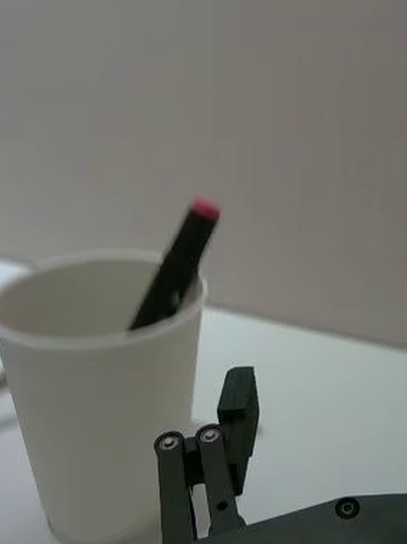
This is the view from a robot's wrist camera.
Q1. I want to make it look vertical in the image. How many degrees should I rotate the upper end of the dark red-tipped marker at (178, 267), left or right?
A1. Turn it left by 27°

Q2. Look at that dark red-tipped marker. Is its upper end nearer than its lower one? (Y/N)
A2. Y

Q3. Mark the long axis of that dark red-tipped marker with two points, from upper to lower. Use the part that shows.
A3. (211, 203) and (144, 334)

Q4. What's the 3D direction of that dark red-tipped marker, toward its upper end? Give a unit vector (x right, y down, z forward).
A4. x=0.43, y=-0.89, z=-0.16

